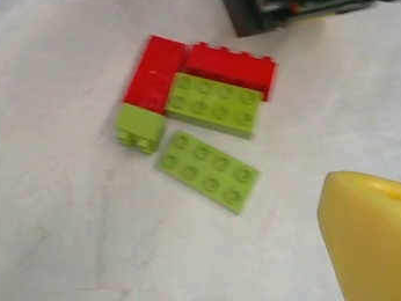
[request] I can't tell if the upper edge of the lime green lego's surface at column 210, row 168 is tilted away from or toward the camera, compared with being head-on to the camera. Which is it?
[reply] away
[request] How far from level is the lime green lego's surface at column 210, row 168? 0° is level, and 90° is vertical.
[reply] 1°
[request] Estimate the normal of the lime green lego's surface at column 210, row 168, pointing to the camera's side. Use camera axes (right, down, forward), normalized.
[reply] x=-0.03, y=-0.24, z=-0.97
